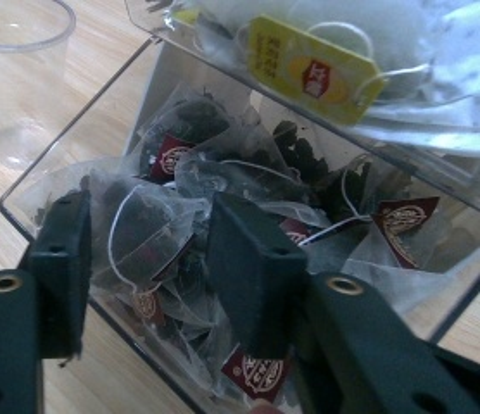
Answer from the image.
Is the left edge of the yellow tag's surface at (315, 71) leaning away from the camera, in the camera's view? Yes.
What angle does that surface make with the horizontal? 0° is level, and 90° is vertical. 64 deg.
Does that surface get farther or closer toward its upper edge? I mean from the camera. Closer.
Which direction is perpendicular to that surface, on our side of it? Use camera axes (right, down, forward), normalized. (-0.61, 0.73, -0.31)
